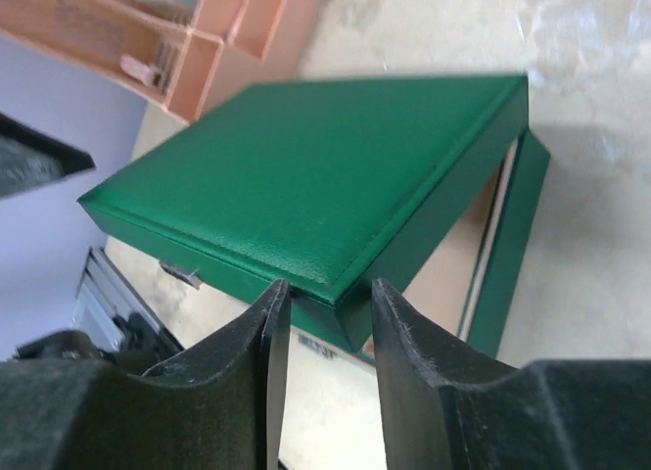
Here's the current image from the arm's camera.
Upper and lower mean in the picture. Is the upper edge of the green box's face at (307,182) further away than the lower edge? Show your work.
Normal (right, down, forward): [-0.33, -0.73, -0.60]
Result: yes
